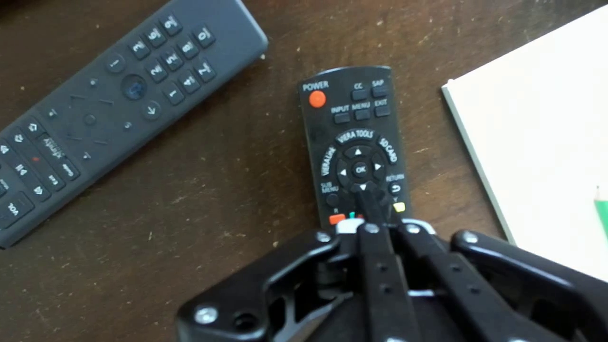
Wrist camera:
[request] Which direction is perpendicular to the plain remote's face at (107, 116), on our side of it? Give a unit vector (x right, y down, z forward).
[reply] x=0.03, y=0.10, z=-0.99
